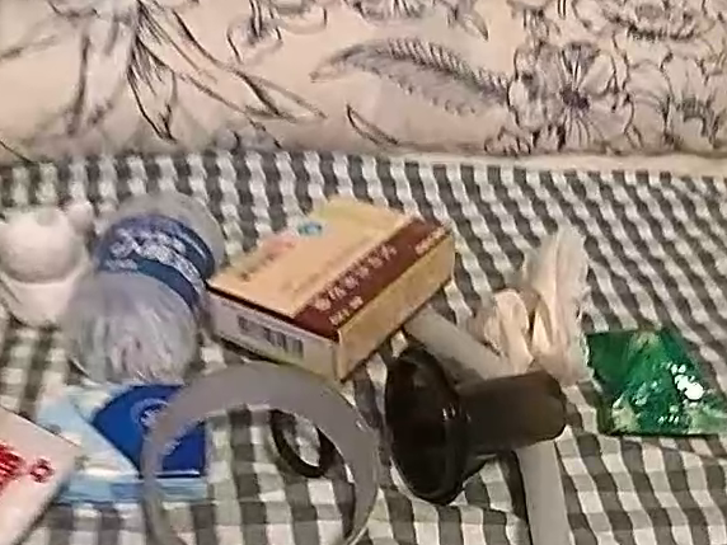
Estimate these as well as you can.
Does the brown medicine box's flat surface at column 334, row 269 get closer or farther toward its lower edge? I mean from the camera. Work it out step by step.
Normal (right, down, forward): [0.00, -0.84, -0.55]
Result: Closer

